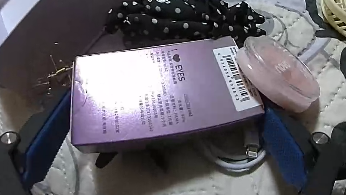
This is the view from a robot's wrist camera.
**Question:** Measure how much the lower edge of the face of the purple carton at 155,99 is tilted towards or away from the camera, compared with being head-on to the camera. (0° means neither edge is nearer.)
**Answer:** Towards the camera by 24 deg

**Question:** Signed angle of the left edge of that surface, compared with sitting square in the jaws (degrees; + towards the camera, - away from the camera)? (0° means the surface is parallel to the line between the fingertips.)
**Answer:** -2

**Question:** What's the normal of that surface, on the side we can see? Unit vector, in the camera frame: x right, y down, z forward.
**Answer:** [0.02, -0.41, -0.91]

